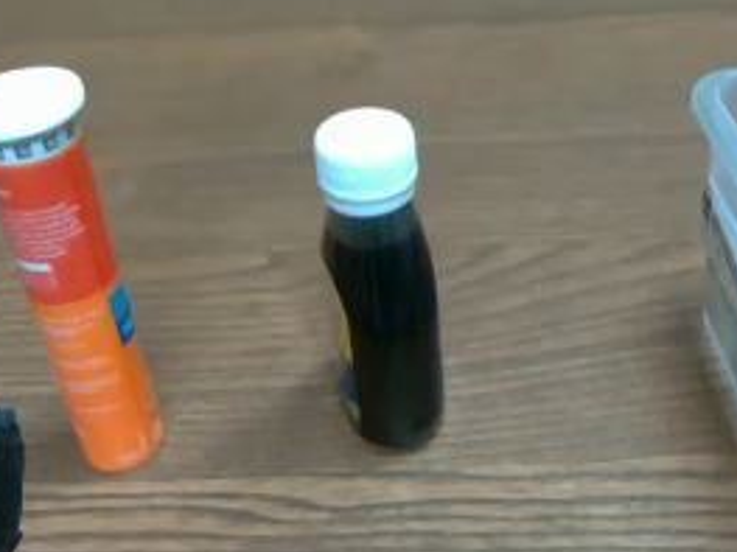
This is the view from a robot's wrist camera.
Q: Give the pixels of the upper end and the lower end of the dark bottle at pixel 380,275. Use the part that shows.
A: 360,109 and 400,449
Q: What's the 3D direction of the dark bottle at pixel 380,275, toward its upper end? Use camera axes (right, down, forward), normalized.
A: [-0.11, -0.84, -0.53]
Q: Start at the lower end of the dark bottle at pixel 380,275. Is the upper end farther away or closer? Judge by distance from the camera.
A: Closer.
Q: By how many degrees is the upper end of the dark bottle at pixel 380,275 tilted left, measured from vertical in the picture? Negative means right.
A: 7
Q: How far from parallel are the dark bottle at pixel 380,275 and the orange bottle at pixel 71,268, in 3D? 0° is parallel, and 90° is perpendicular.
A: 9 deg.
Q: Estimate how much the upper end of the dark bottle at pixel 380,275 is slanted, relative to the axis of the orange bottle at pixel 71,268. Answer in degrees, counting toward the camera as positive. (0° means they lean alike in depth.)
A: -9
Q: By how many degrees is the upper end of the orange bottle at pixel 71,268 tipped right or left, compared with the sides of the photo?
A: 17 deg left.
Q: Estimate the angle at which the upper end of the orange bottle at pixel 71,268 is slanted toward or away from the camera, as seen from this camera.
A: 38 deg toward the camera.
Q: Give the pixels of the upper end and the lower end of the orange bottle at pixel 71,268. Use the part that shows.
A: 10,71 and 133,466
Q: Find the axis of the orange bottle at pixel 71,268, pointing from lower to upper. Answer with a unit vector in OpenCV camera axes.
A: [-0.07, -0.76, -0.65]
